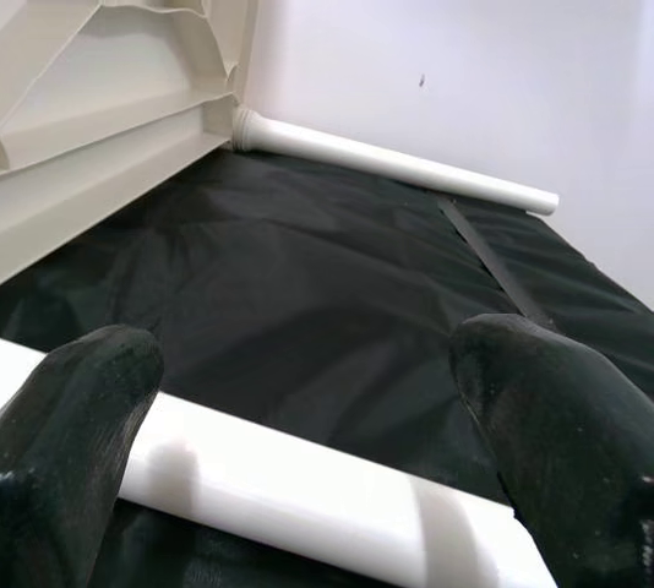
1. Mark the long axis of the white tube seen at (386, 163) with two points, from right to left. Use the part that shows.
(557, 205) and (232, 126)
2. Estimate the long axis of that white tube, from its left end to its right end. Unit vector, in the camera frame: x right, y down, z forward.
x=0.96, y=0.26, z=0.05
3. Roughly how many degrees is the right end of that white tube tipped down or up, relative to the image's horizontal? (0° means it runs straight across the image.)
Down by 14°.
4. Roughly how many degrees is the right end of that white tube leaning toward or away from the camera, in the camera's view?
Away from the camera by 6°.
